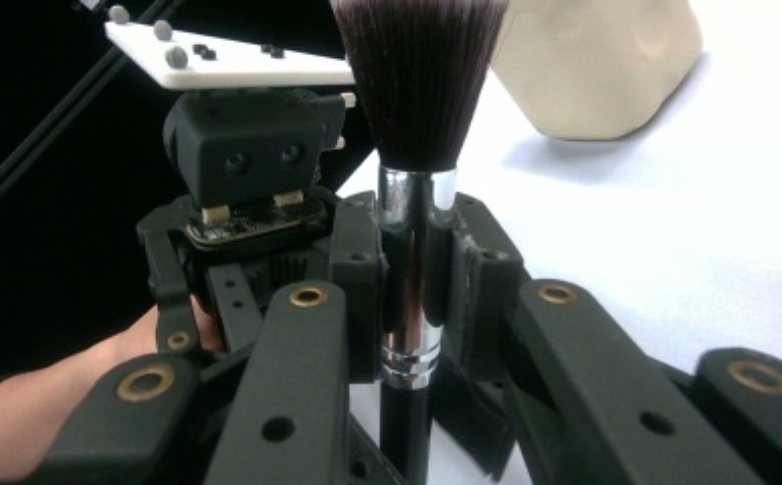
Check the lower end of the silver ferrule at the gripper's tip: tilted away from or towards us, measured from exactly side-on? away from us
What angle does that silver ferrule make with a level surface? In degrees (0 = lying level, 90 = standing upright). 42°
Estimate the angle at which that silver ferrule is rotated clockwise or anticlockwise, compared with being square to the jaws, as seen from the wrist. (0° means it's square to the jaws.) clockwise by 2°
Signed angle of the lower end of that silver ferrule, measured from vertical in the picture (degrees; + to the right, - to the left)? -4
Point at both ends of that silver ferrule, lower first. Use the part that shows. x=407, y=388 and x=421, y=168
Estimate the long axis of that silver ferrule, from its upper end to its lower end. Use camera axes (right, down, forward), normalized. (-0.05, 0.97, 0.23)
